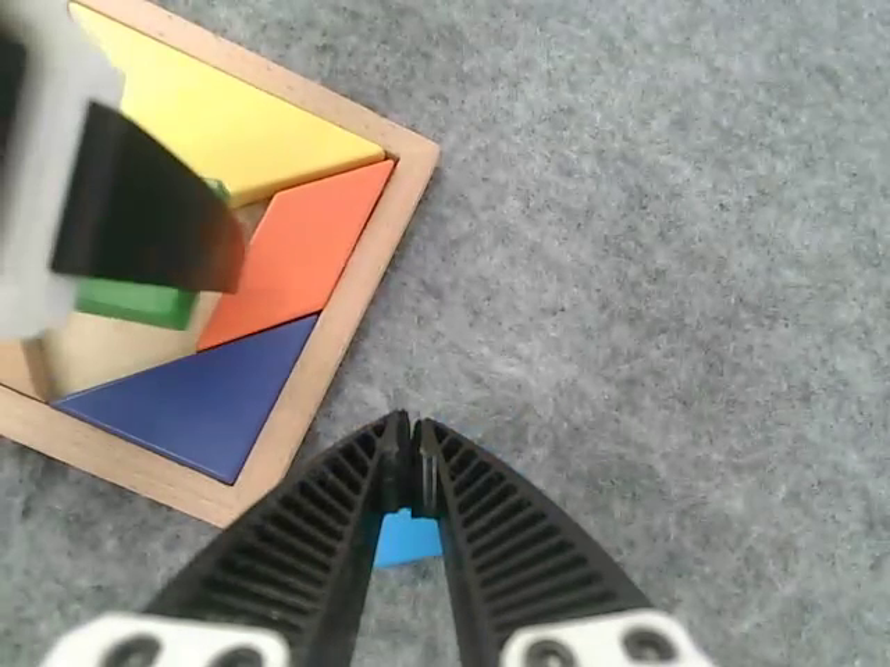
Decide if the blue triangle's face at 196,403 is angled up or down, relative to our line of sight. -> up
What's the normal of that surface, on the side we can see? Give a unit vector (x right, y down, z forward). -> (0.13, -0.27, -0.95)
